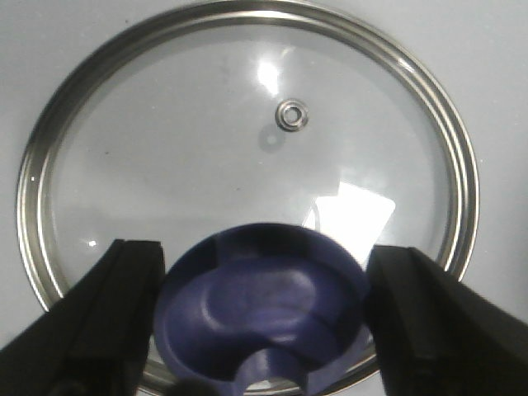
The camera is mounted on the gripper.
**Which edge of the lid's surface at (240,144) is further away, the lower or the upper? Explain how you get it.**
Normal (right, down, forward): [0.07, 0.38, -0.92]
Result: The lower edge.

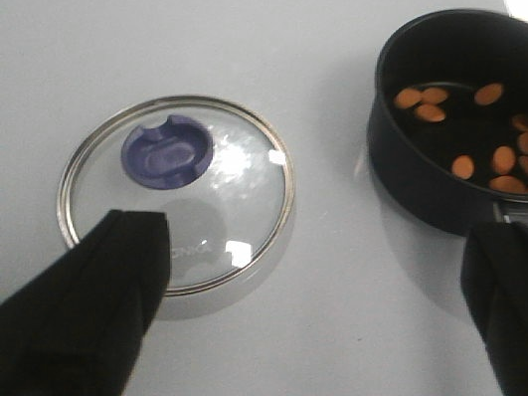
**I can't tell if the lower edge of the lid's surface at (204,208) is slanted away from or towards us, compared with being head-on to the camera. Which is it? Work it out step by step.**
Normal (right, down, forward): [-0.01, -0.45, -0.89]
Result: Towards us.

